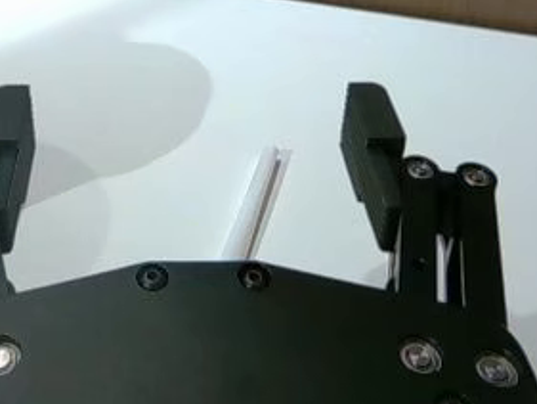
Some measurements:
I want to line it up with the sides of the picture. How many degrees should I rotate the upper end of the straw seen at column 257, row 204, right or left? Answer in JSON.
{"turn": "left", "degrees": 20}
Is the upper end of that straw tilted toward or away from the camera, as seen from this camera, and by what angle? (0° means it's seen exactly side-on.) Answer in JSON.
{"direction": "away", "degrees": 42}
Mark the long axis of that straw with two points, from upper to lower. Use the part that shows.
column 279, row 146 and column 235, row 263
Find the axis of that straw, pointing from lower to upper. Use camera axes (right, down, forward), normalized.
[0.27, -0.69, 0.68]
